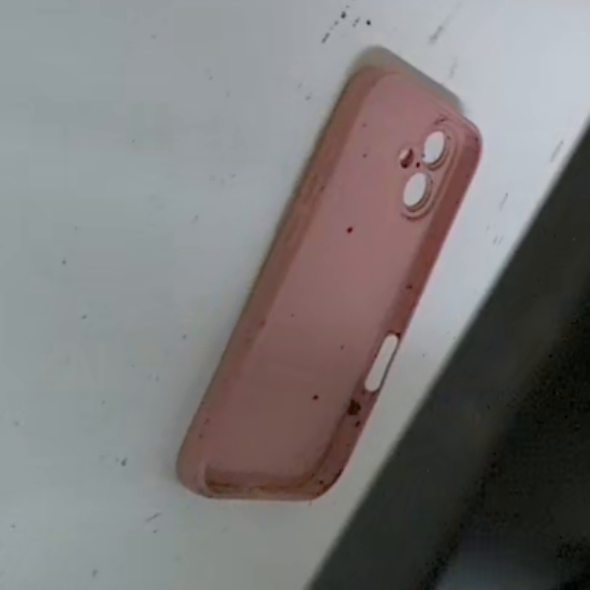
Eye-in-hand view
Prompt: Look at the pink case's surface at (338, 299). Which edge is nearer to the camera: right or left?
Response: left

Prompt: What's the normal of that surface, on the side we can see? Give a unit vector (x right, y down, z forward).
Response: (0.71, 0.29, -0.64)

